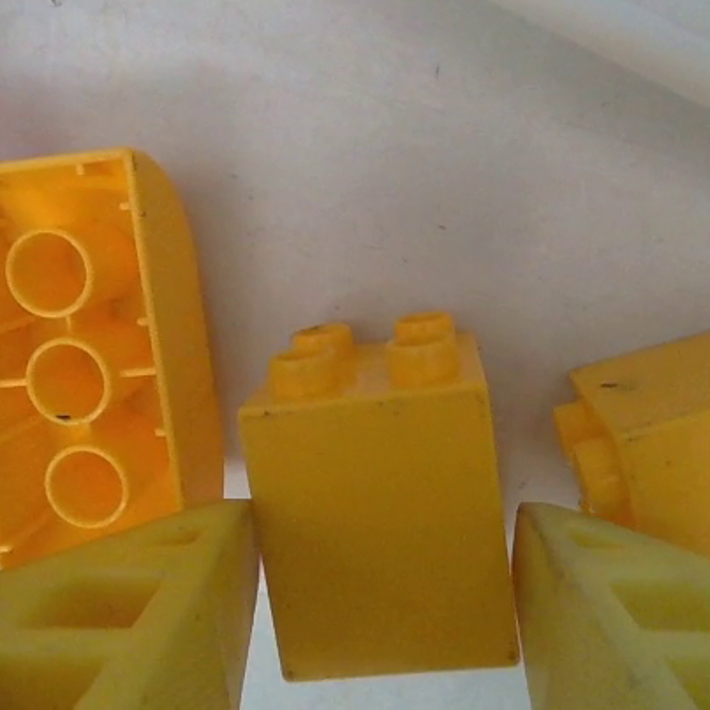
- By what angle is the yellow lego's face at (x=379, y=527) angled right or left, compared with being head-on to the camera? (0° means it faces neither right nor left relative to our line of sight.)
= Left by 5°.
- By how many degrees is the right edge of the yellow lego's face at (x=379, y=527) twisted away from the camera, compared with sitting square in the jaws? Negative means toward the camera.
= -4
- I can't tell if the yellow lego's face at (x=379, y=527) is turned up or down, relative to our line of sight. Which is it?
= Down.
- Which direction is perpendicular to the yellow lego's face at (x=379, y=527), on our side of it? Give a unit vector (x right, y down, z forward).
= [-0.12, 0.22, -0.97]
